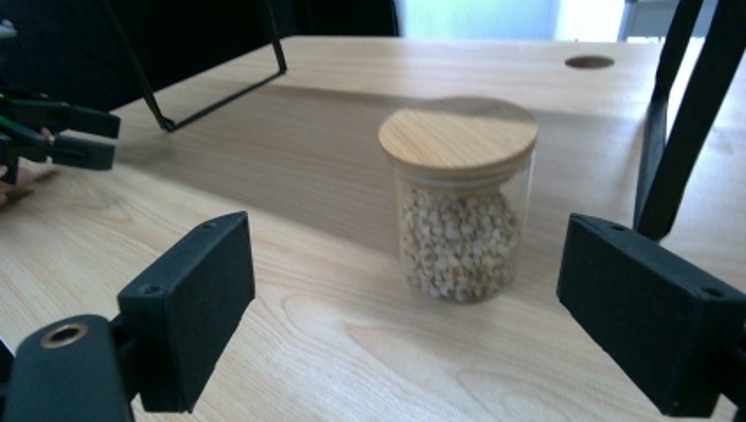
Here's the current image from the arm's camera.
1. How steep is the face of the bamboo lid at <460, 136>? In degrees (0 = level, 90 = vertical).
0 degrees
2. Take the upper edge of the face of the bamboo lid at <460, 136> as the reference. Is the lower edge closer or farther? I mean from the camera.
Closer
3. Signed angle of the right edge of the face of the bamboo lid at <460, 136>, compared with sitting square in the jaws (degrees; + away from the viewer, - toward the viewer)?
-8
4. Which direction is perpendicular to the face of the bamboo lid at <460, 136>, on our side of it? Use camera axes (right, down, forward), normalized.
[-0.13, -0.79, -0.60]
